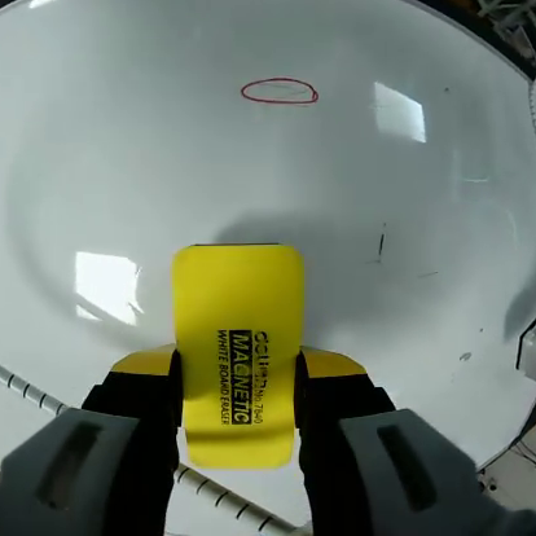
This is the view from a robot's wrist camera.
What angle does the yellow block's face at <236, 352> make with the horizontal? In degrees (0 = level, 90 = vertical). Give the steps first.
Normal (right, down, forward): x=0.12, y=0.02, z=-0.99
Up: x=0.13, y=0.13, z=-0.98
Result: 7°

